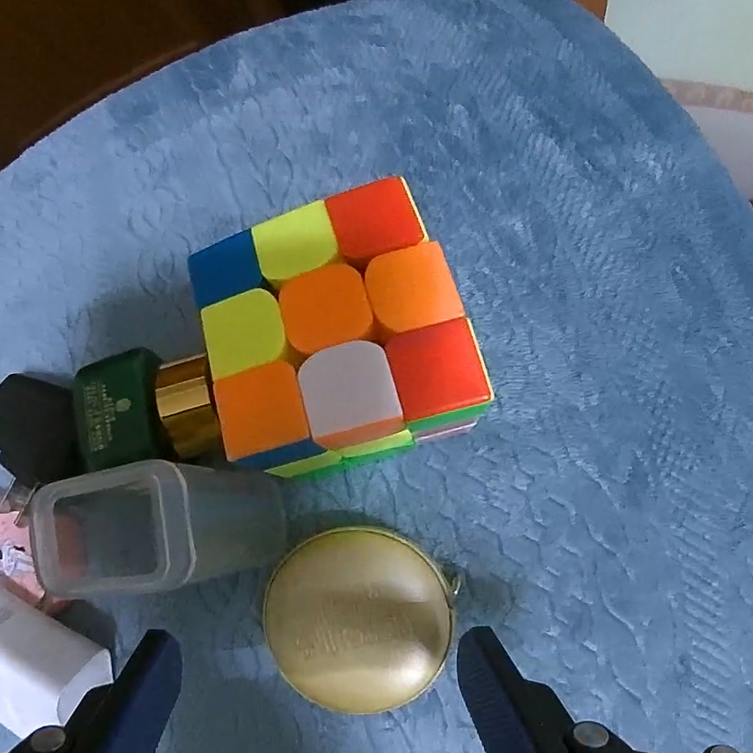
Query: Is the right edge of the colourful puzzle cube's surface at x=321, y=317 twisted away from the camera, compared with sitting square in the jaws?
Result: no
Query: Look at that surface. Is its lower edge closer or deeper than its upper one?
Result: closer
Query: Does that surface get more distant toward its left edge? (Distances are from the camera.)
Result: yes
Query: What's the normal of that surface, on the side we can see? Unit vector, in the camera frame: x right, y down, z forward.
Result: (-0.11, -0.23, -0.97)
